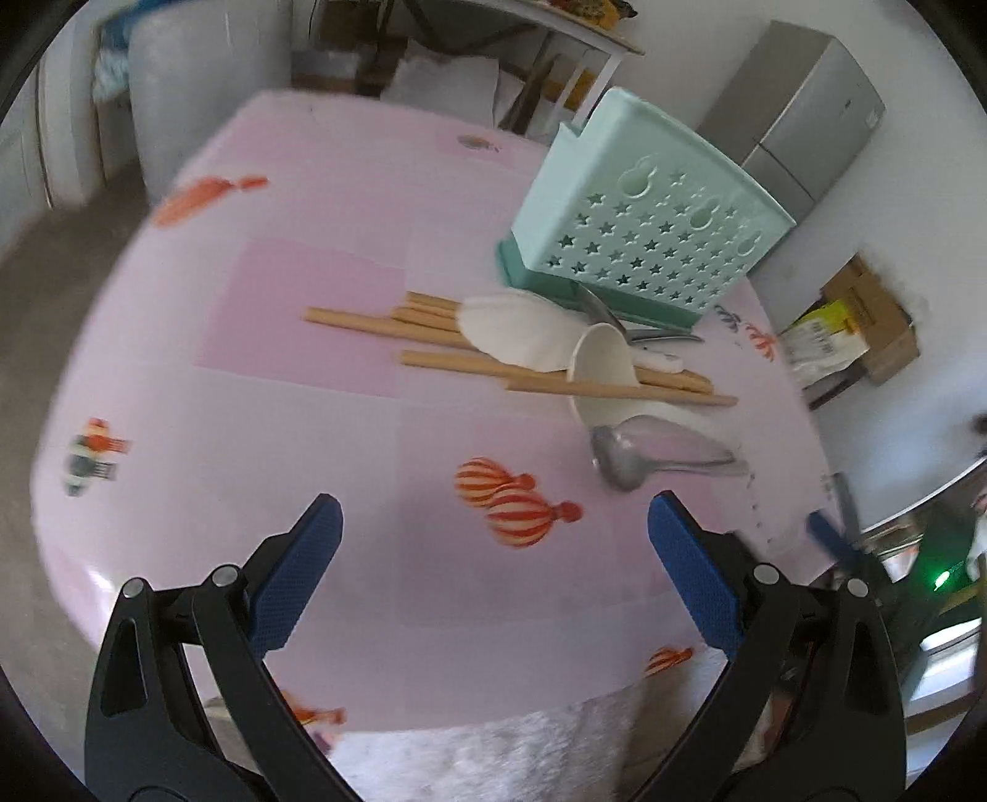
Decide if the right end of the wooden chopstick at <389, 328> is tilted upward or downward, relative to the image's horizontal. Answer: down
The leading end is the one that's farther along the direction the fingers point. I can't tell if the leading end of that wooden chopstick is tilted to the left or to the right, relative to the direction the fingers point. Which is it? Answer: right
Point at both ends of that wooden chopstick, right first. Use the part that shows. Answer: <475, 344> and <303, 313>
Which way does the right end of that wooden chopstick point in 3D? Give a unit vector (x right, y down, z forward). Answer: x=0.94, y=0.15, z=0.32
